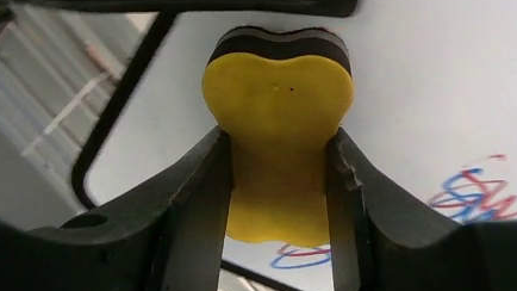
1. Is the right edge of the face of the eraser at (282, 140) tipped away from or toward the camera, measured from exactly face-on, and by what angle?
Toward the camera by 8°
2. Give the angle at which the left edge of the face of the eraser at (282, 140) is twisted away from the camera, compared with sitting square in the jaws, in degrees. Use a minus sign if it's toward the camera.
4
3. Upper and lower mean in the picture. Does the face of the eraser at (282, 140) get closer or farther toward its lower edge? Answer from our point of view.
Farther
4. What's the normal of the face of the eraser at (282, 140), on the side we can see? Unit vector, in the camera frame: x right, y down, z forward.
(-0.15, 0.61, -0.78)
